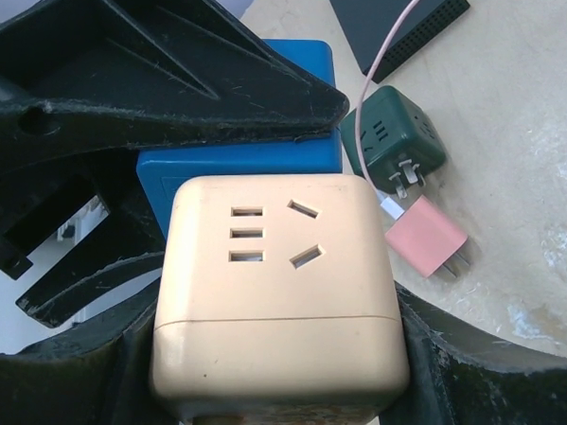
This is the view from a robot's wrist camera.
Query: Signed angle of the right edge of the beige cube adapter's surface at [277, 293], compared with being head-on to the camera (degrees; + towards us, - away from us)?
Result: -1
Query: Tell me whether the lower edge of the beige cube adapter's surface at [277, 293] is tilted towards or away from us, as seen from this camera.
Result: Towards.
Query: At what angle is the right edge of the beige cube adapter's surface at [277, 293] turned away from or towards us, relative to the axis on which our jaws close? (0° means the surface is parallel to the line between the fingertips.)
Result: 2° away.
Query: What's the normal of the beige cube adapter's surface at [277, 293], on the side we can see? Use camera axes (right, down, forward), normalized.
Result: (0.03, -0.53, -0.85)
